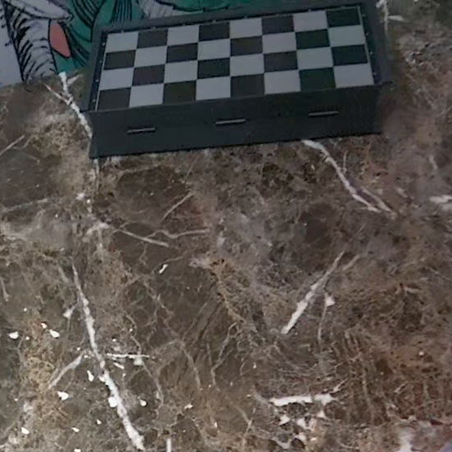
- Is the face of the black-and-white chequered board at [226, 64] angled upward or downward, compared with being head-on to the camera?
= Up.
